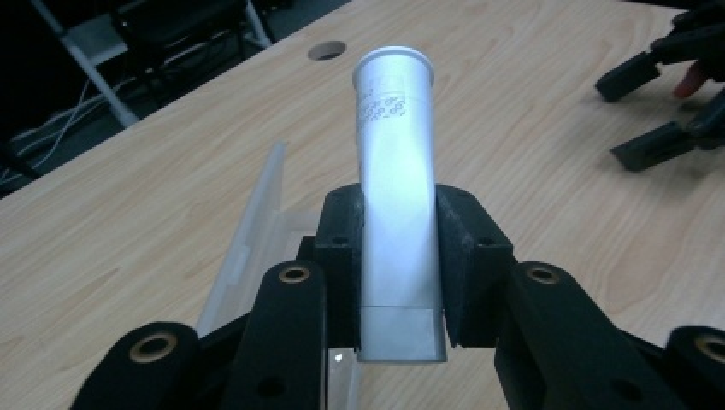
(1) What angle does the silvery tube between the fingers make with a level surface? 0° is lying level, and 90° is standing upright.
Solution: 18 degrees
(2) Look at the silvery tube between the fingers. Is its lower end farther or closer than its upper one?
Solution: closer
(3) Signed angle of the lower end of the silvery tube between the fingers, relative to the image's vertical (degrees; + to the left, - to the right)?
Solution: -2
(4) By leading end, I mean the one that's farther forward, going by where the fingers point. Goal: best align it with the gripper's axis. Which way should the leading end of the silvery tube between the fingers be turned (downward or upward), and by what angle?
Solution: turn it 50 degrees downward
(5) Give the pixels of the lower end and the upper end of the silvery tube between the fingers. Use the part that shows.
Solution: (401, 361) and (393, 46)
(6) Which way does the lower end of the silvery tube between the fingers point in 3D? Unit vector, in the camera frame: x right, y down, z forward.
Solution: (-0.01, 0.93, -0.38)
